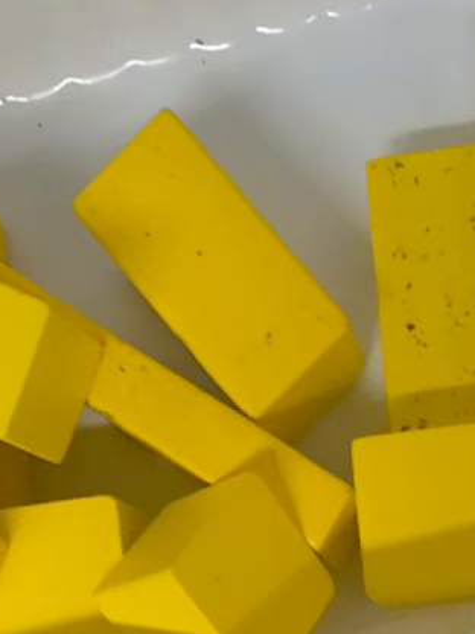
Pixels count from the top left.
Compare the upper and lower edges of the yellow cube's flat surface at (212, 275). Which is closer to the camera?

Lower

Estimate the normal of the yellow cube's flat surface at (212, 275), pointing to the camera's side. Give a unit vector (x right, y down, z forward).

[-0.24, -0.31, -0.92]

